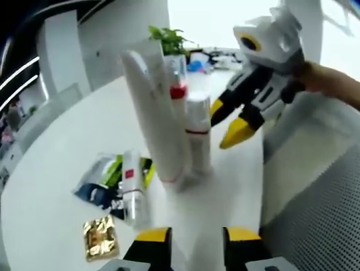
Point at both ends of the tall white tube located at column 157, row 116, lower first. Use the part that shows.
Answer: column 179, row 190 and column 139, row 43
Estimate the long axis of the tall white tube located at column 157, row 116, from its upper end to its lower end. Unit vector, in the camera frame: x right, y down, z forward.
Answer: [0.16, 0.81, 0.57]
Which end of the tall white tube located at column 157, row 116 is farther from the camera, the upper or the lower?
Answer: lower
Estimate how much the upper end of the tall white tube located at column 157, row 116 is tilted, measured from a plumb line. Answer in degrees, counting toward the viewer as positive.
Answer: -1
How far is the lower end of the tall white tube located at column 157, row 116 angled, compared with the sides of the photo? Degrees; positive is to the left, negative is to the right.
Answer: -15
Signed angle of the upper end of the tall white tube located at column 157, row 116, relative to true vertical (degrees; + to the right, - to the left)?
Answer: -2
